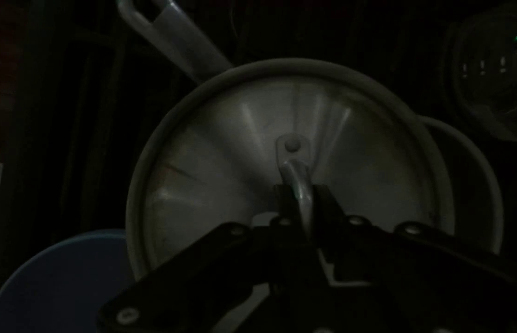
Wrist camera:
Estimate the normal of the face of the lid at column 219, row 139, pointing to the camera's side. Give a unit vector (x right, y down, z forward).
x=-0.04, y=-0.03, z=-1.00
